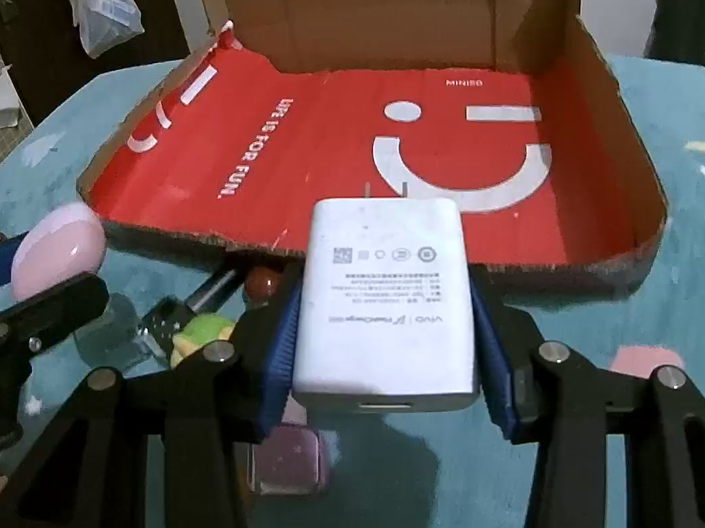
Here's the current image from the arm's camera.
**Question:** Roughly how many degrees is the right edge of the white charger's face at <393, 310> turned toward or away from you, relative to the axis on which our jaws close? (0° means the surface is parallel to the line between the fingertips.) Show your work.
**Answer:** Normal (right, down, forward): (-0.09, -0.51, -0.86)
Line between the fingertips: (1.00, 0.01, -0.07)
Result: toward me by 2 degrees

